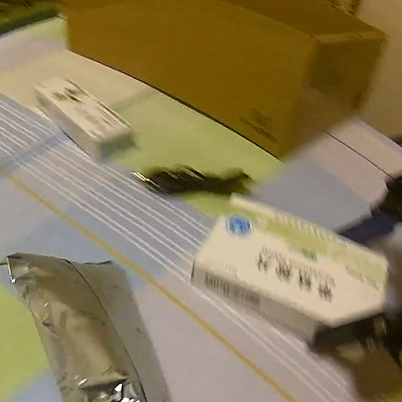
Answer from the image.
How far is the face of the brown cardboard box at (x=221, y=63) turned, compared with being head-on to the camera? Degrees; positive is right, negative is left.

-39

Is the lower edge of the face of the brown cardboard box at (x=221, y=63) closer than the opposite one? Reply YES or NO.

NO

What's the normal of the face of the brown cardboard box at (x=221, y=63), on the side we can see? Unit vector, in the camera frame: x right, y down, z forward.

x=-0.66, y=0.45, z=-0.60

